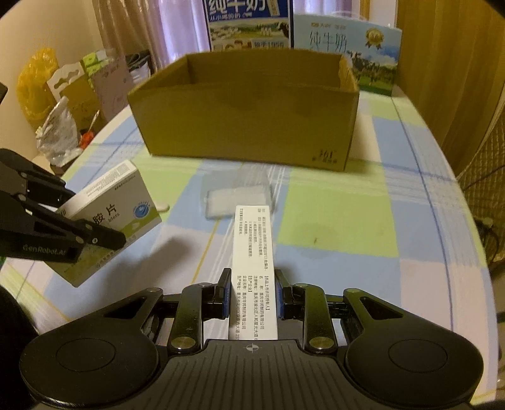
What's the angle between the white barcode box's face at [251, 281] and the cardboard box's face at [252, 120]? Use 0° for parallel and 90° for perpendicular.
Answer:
82°
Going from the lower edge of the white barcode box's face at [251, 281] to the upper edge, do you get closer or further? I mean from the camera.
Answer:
Further
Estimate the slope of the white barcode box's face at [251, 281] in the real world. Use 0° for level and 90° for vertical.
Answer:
7°
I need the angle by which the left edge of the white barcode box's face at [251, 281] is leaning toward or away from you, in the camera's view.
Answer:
1° away from me
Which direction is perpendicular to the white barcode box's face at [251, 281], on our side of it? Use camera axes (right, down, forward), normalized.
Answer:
(-0.01, -0.73, -0.69)
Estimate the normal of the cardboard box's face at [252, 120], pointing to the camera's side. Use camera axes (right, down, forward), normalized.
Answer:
(-0.23, 0.76, -0.60)
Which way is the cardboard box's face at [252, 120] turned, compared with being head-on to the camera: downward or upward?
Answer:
Downward
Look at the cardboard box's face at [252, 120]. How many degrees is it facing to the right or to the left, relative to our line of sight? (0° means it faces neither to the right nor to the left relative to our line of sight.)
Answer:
16° to the left
